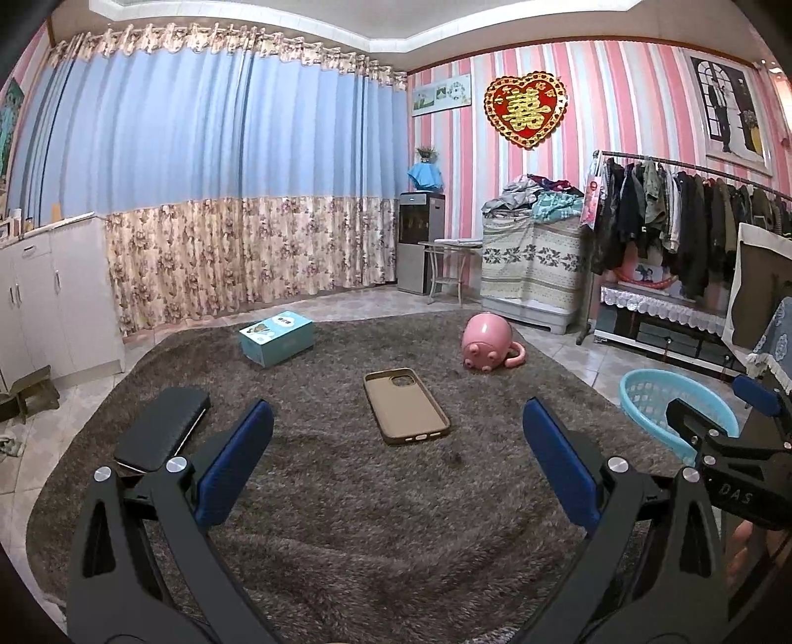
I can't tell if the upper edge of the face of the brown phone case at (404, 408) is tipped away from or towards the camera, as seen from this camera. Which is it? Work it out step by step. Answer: Normal (right, down, forward): x=-0.02, y=-0.95, z=-0.32
Result: away from the camera
